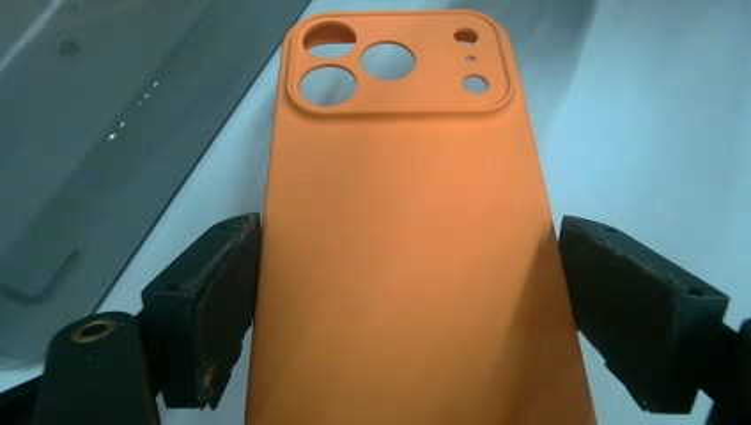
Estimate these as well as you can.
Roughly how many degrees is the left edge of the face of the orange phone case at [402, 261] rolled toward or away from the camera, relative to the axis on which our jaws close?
1 degree toward.
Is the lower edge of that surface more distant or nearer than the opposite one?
Nearer.
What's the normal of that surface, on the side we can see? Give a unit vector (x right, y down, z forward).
(0.01, -0.38, -0.92)
